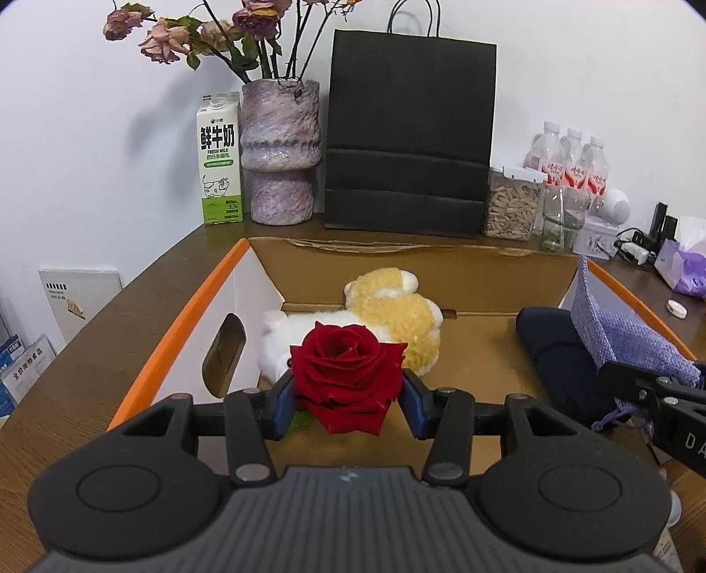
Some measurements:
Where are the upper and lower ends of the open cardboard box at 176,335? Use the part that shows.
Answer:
247,240 and 116,436
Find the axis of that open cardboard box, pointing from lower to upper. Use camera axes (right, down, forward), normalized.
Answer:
(-0.01, -0.47, 0.88)
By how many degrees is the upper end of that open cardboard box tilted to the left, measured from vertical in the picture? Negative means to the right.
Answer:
-34
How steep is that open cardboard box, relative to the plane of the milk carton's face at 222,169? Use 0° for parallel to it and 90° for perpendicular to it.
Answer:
79 degrees
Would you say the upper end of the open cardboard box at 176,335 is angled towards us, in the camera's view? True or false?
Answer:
false
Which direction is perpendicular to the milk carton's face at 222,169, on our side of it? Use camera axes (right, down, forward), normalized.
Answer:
(0.20, 0.45, -0.87)
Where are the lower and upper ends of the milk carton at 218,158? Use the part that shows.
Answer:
225,224 and 214,94
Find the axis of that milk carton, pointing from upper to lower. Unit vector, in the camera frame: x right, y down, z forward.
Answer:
(0.01, 0.89, 0.45)
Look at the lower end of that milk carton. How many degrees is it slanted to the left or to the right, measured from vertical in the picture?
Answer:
to the right by 5 degrees
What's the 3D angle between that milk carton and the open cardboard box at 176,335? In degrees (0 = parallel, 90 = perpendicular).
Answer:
89 degrees
